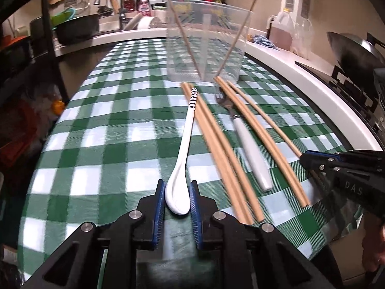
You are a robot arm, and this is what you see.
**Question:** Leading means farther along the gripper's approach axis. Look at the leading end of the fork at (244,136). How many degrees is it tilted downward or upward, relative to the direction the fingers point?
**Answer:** 29° up

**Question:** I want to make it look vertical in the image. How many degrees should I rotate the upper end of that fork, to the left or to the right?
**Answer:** turn it 27° right

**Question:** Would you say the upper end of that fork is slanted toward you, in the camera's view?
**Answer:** nope

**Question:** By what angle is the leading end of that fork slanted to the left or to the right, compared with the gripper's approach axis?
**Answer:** 3° left

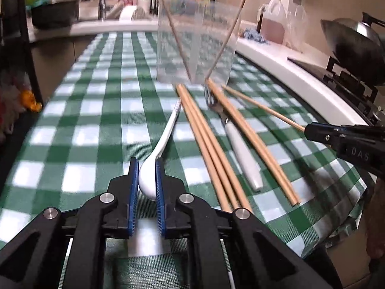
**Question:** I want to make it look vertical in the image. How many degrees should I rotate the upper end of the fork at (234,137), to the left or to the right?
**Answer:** turn it 28° right

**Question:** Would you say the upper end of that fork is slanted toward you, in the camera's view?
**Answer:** nope

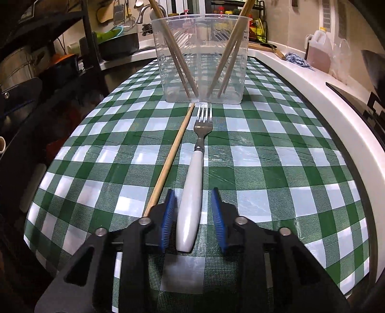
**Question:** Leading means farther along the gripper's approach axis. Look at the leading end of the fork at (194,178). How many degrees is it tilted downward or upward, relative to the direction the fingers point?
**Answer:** 30° up

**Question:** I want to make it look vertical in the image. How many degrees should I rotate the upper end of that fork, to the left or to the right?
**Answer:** turn it 9° left

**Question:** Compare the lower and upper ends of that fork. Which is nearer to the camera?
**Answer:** lower

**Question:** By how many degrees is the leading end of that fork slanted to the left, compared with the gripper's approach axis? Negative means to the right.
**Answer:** -9

